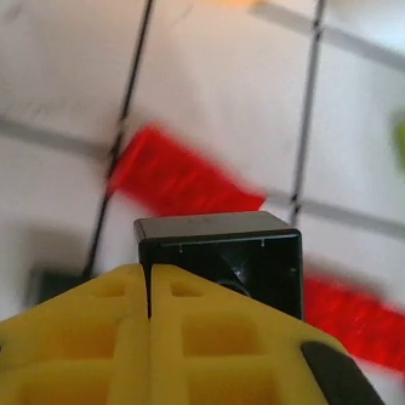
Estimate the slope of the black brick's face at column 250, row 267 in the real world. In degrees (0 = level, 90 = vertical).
17 degrees
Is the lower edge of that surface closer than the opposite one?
no
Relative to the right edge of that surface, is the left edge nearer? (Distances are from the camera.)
yes
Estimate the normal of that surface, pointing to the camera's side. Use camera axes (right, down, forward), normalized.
[0.36, 0.29, -0.89]
